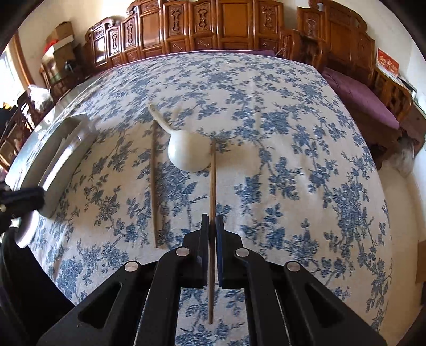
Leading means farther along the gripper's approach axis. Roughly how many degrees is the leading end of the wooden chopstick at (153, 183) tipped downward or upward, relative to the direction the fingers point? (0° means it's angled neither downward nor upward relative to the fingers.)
Up by 41 degrees
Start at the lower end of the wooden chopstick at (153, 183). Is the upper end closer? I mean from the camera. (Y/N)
N
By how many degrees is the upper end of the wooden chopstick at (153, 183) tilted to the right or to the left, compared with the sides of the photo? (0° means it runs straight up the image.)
Left by 1 degree
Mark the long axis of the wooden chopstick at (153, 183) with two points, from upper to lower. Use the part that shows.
(154, 119) and (157, 247)
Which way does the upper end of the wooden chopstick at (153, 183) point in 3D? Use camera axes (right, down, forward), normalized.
[-0.22, -0.79, 0.57]
